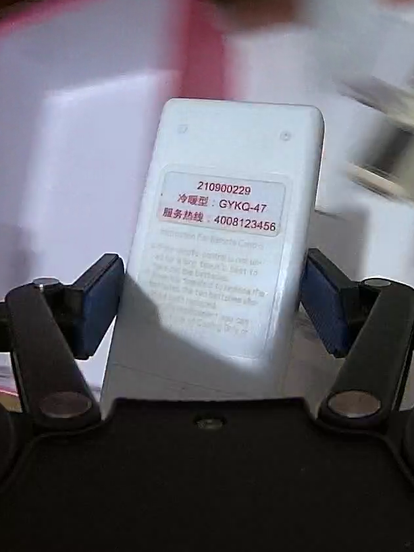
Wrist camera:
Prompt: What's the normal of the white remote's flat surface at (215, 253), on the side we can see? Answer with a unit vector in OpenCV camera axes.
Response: [-0.27, -0.07, -0.96]

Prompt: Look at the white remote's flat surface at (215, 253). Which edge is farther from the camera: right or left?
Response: The left edge.

